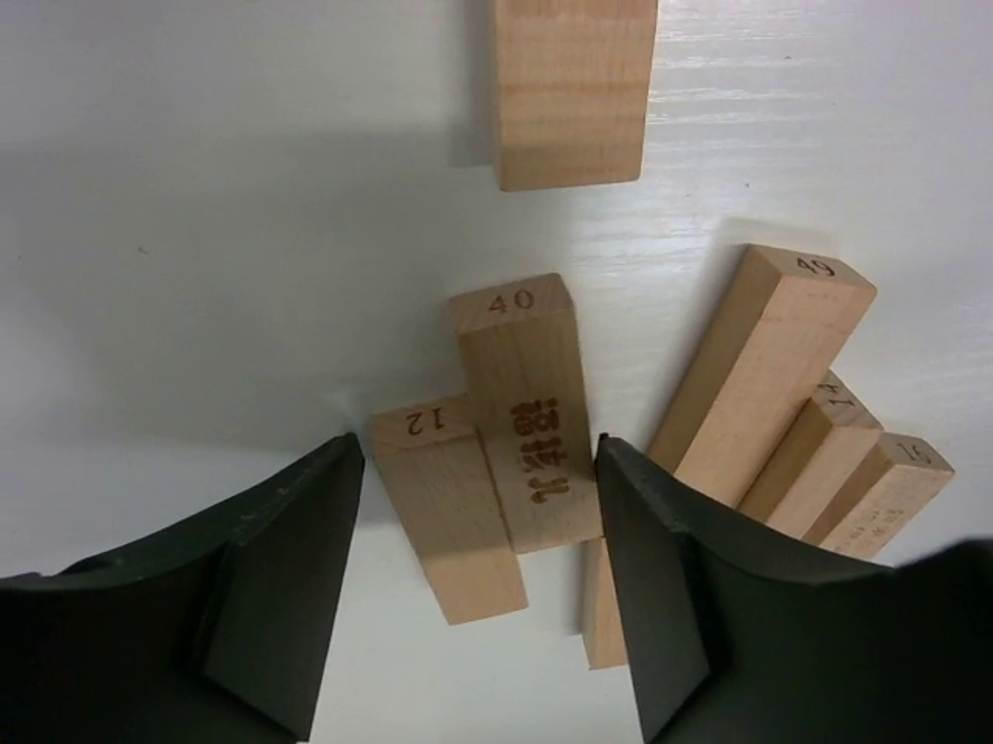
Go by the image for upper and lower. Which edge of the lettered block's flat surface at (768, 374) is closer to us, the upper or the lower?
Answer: The upper edge.
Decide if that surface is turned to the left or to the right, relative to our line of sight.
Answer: To the right.
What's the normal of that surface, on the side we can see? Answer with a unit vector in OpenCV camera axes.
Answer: (0.15, 0.50, -0.85)
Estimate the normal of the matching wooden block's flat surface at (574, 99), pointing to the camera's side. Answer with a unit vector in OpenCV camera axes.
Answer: (0.10, 0.62, -0.78)
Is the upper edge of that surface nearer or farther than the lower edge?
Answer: Nearer.
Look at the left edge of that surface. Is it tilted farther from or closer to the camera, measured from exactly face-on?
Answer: Closer to the camera.
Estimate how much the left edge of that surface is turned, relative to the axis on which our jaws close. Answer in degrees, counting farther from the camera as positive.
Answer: -6
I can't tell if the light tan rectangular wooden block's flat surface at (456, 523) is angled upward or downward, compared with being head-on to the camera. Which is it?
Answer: Downward.
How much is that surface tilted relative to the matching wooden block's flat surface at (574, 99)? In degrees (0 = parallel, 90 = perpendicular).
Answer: 3 deg.
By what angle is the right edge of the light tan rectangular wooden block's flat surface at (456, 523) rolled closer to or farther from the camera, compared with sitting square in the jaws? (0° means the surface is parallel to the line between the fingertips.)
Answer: 8 deg farther from the camera.
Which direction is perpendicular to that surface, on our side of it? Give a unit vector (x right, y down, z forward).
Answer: (0.13, 0.58, -0.80)
